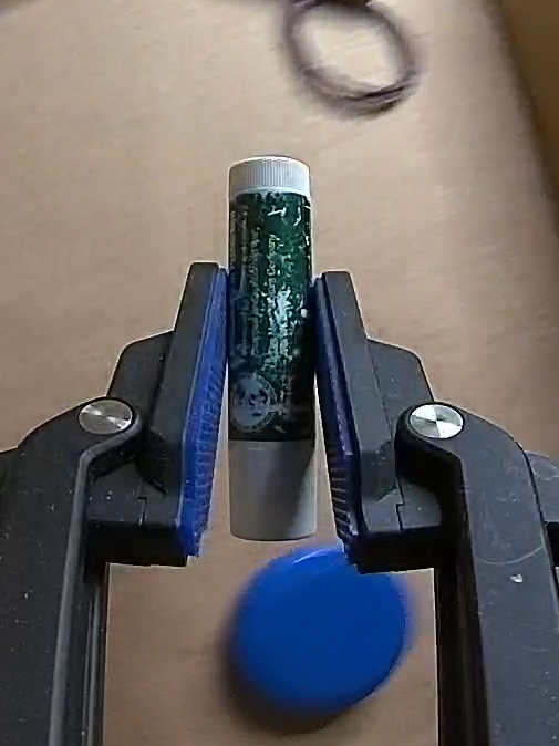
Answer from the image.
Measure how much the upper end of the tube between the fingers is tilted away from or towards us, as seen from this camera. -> 2 deg away
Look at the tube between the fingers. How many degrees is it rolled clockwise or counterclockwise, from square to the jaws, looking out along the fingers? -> 1 deg CCW
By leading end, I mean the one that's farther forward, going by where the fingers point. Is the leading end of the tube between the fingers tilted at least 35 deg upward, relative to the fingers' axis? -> yes
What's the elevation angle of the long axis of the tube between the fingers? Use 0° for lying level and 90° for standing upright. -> 6 deg
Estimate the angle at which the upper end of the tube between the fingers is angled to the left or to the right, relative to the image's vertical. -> 1 deg left
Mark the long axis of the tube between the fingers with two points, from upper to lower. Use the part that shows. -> (266, 156) and (274, 541)
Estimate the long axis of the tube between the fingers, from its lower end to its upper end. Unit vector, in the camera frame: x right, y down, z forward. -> x=-0.02, y=-1.00, z=0.00
